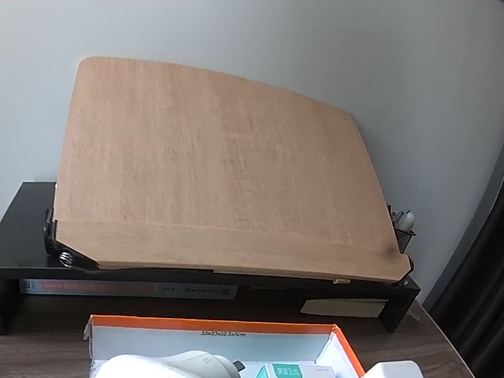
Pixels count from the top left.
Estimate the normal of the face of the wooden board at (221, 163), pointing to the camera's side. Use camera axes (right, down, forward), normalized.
[0.43, -0.53, -0.73]
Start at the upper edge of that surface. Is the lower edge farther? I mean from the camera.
no
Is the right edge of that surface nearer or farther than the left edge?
farther
